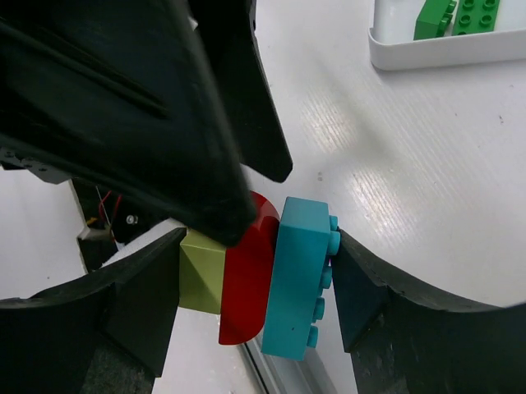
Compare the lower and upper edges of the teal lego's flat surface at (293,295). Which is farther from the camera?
lower
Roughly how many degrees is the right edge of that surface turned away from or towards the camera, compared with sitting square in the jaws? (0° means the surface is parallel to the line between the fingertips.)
towards by 7°
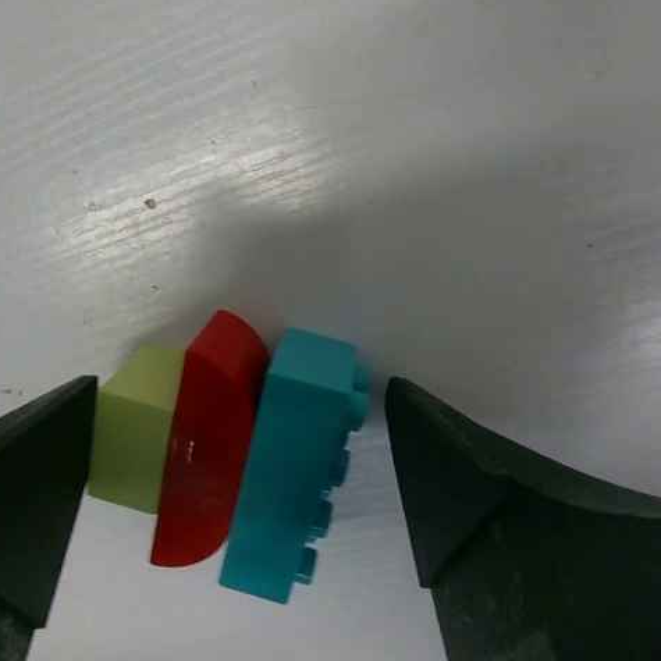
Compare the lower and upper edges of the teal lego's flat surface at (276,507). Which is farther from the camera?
lower
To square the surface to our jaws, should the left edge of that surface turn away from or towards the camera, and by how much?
turn it towards the camera by 8°
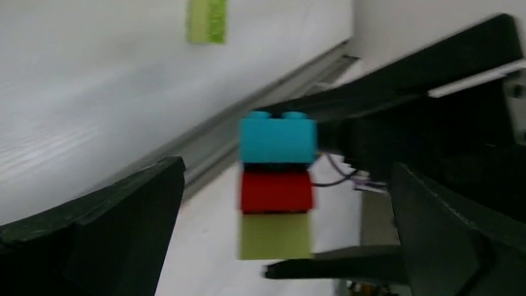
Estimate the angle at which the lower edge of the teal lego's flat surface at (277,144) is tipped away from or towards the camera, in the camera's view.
towards by 6°
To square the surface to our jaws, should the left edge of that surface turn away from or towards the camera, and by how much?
turn it away from the camera by 1°
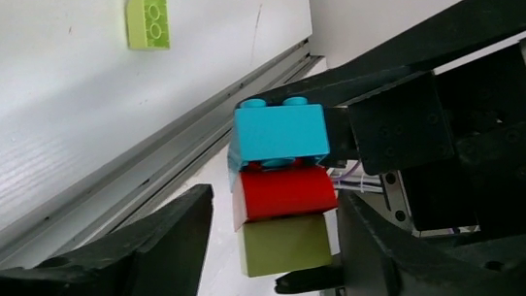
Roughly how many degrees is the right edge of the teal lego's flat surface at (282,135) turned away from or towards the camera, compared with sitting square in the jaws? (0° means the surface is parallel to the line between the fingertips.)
away by 6°
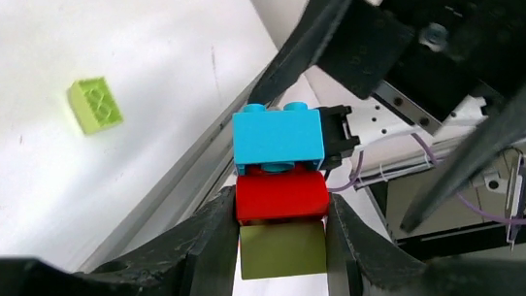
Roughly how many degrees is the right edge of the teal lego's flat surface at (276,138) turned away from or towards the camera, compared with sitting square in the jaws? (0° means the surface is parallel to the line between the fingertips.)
away by 3°
